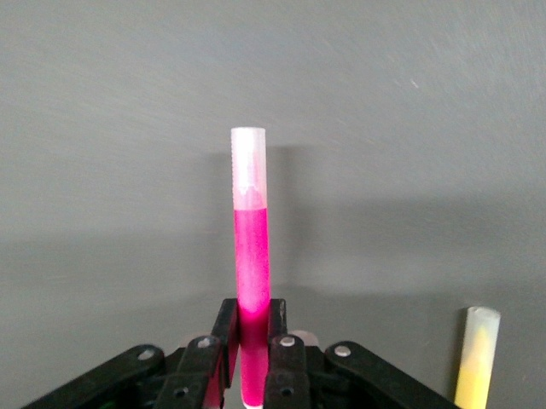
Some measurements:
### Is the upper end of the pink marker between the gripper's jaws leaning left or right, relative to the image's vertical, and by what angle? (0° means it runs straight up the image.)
left by 1°

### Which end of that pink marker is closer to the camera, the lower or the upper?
the upper end

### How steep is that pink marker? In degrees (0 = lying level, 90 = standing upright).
4°

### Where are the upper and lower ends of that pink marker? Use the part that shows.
[249, 128] and [254, 407]

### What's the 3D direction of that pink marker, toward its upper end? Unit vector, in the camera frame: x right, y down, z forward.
(-0.01, -1.00, -0.09)

